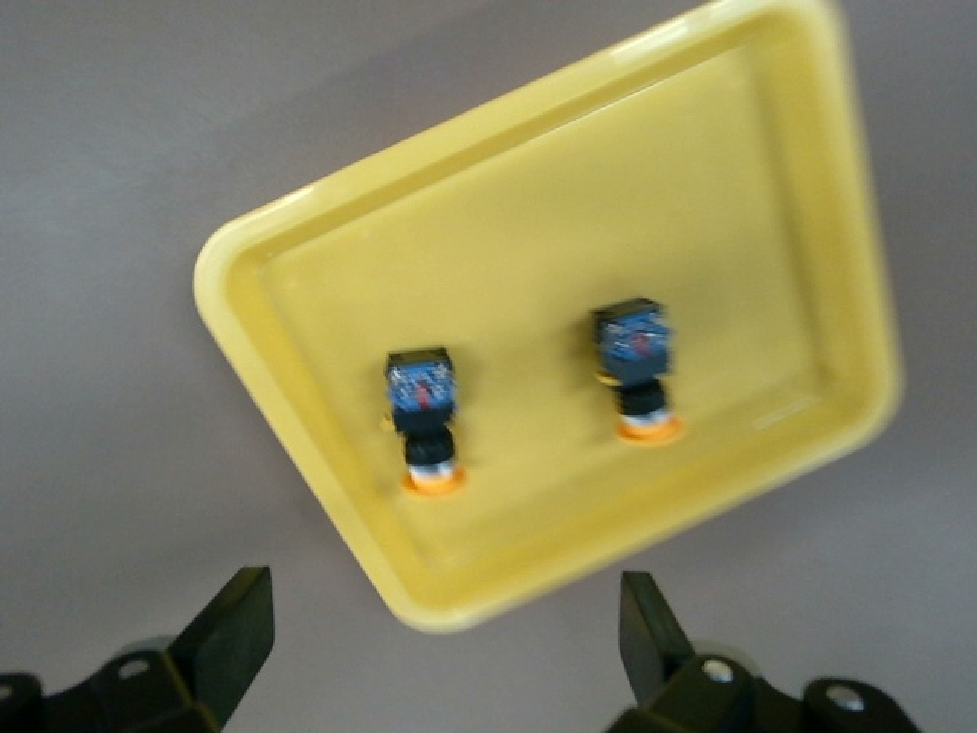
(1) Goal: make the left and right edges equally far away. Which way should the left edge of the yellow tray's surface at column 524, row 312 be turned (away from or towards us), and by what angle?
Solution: Turn it 12° away from us.
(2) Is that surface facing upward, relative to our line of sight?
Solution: No.
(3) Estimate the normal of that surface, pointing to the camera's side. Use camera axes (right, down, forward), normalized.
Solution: x=0.14, y=0.32, z=-0.94
